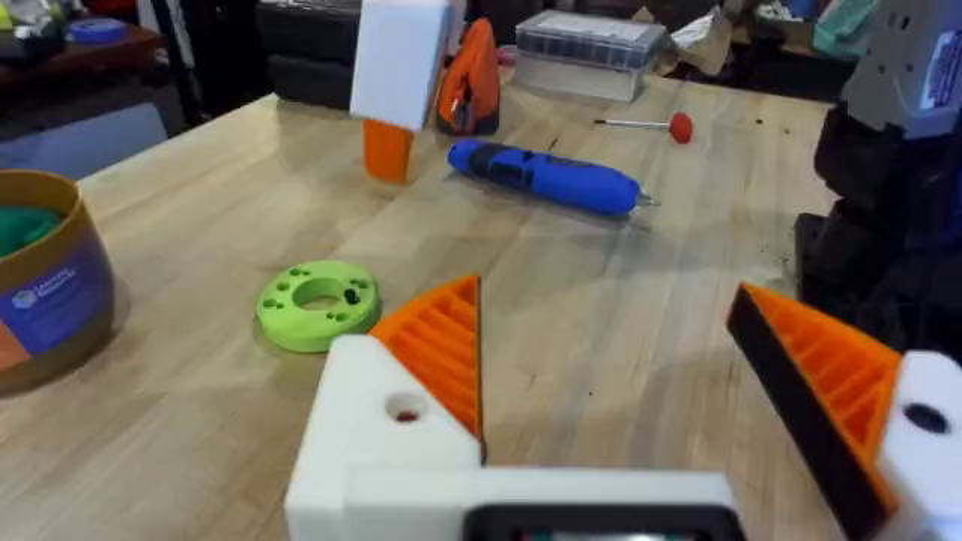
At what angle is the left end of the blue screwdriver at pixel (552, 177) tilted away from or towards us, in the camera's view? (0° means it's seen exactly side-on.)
Away by 19°.
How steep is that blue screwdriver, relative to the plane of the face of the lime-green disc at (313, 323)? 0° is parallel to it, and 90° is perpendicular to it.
1°.
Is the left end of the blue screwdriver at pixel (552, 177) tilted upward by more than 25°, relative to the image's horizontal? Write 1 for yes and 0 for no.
0
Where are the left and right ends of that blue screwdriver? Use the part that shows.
(449, 149) and (658, 205)
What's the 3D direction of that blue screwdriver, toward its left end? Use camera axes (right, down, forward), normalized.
x=-0.87, y=-0.31, z=0.38
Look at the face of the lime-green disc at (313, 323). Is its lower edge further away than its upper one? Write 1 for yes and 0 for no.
0
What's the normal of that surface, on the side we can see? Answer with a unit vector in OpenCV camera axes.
x=0.02, y=-0.79, z=-0.62
